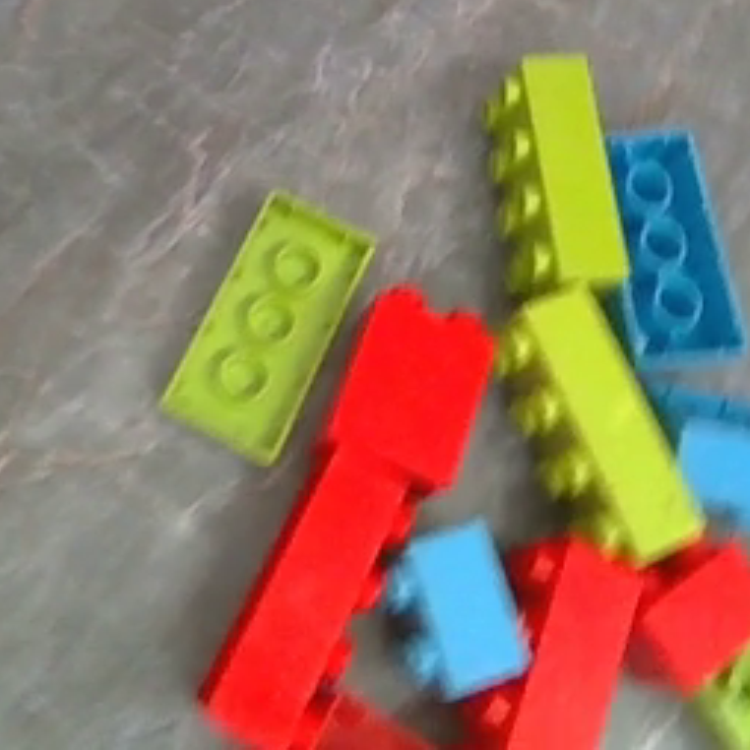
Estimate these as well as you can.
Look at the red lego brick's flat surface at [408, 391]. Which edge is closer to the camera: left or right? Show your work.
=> Normal (right, down, forward): [0.21, -0.18, -0.96]
Result: left
